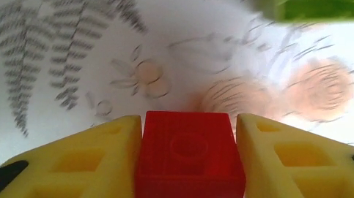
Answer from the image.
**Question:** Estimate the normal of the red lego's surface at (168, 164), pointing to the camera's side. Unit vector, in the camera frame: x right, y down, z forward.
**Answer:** (0.05, -0.74, -0.67)

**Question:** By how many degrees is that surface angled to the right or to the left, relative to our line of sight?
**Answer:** 3° right

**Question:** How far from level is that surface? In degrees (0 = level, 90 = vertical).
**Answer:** 69°

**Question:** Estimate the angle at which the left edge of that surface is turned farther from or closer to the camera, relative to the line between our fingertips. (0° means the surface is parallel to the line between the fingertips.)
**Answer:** 5° closer

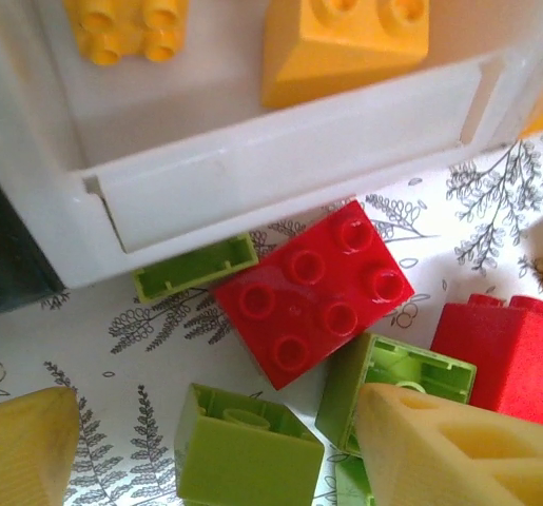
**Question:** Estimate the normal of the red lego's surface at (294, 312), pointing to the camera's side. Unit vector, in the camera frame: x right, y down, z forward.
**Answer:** (0.24, -0.07, -0.97)

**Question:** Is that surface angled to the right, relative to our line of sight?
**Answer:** yes

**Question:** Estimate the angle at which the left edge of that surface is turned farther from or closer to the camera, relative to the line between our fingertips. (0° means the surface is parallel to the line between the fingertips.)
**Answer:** 6° closer

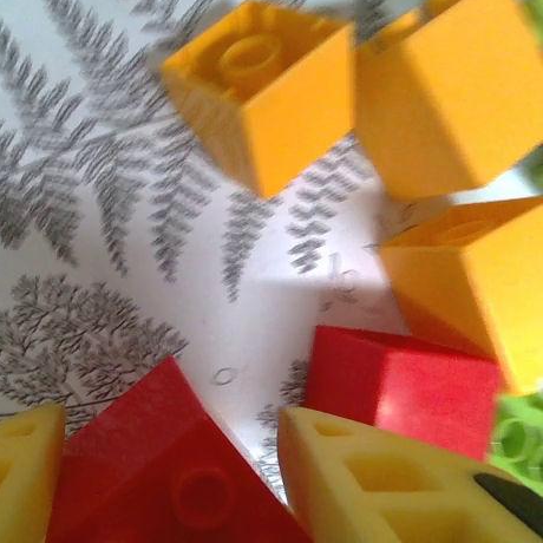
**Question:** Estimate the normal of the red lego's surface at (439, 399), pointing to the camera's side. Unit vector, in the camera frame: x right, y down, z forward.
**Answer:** (0.39, 0.05, -0.92)

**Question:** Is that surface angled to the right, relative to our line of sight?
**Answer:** yes

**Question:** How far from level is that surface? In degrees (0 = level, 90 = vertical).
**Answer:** 2°

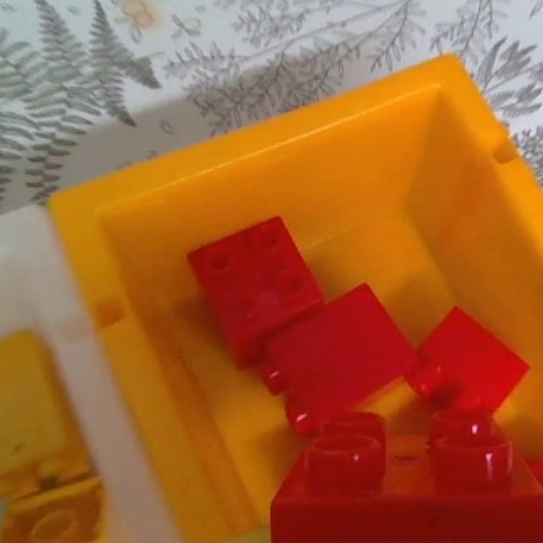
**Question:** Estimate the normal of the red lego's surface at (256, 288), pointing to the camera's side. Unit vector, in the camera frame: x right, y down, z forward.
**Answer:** (0.03, -0.32, -0.95)

